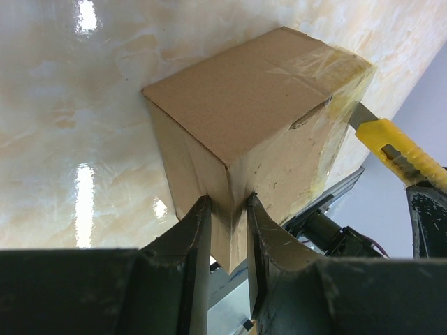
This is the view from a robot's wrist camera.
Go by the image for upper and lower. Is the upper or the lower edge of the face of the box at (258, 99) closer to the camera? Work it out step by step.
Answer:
Normal (right, down, forward): x=0.05, y=-0.58, z=-0.81
Result: Lower.
